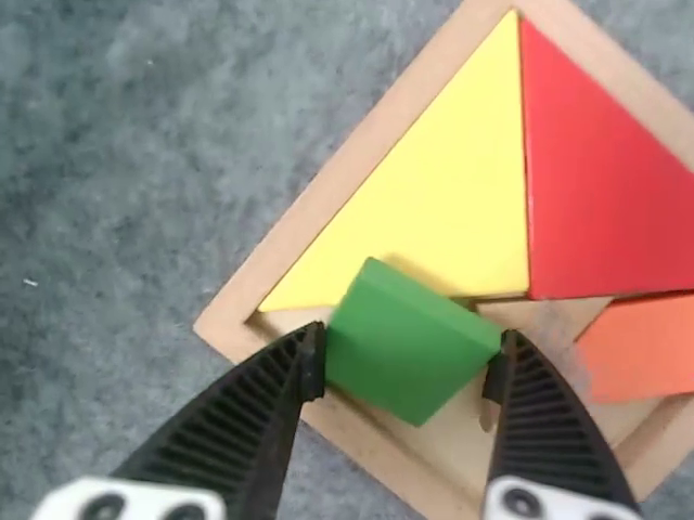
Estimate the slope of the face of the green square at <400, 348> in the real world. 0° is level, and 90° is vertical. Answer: 27 degrees
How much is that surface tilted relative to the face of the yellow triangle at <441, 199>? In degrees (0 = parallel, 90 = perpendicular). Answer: 26 degrees
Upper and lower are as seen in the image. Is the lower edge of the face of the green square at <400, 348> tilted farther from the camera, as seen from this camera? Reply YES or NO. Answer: YES
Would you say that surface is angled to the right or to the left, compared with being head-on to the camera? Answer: to the left
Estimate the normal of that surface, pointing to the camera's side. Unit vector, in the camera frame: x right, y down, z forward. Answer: (-0.25, 0.49, -0.84)
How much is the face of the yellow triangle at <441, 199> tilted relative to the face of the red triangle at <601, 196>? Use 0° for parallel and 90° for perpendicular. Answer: 2 degrees
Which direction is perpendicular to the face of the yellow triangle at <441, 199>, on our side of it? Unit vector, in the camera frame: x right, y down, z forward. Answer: (-0.01, 0.13, -0.99)
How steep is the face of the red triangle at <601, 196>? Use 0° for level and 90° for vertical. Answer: 1 degree
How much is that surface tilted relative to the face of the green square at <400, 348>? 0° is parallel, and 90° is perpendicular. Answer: 28 degrees
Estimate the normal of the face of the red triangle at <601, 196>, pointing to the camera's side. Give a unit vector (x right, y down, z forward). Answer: (0.02, 0.12, -0.99)
